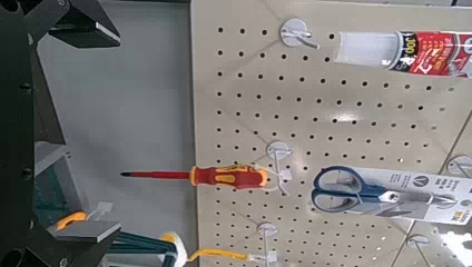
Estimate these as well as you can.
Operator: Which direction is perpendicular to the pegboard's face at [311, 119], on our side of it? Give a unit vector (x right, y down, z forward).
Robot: x=-0.08, y=0.43, z=-0.90
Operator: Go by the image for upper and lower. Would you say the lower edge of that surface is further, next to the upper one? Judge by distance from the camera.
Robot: Yes.
